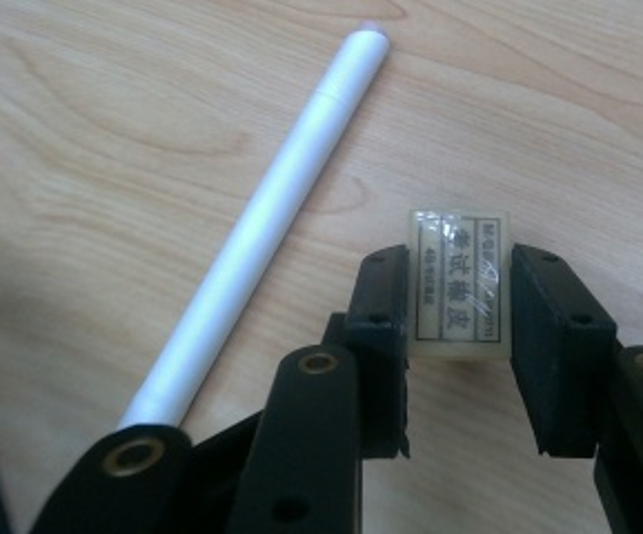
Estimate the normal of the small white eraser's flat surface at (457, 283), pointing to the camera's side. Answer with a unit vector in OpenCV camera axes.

x=-0.18, y=-0.22, z=-0.96

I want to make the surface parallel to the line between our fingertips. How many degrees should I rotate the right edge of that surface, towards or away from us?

Turn it away from us by 1 degree

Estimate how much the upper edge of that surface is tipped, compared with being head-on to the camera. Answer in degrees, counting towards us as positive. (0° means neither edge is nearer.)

-11

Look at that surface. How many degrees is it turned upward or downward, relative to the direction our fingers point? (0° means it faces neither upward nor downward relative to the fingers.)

Upward by 31 degrees

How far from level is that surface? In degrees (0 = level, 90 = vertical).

4 degrees

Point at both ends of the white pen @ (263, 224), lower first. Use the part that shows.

(143, 436) and (377, 26)

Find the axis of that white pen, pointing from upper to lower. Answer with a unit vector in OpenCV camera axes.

x=-0.46, y=0.88, z=-0.14

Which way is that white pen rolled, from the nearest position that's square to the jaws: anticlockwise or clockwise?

Clockwise

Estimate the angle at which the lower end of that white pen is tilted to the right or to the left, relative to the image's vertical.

To the left by 30 degrees

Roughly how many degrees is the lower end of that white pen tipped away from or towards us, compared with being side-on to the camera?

Towards us by 11 degrees

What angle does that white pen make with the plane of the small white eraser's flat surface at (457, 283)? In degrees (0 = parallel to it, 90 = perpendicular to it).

1 degree

